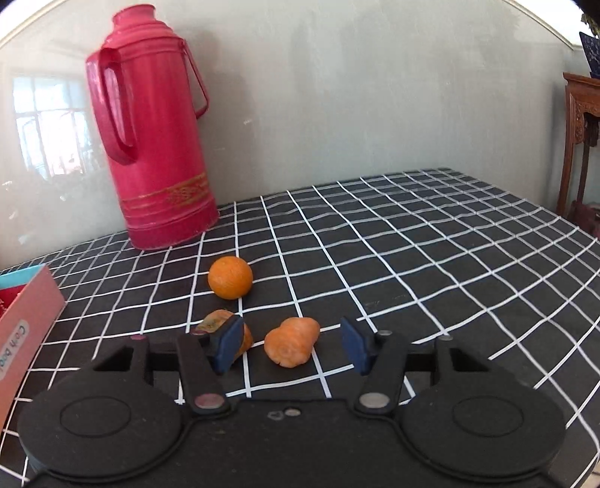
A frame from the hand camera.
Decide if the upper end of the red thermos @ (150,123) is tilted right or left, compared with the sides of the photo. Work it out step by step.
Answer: Ends: upper (140,4); lower (177,244)
Result: Left.
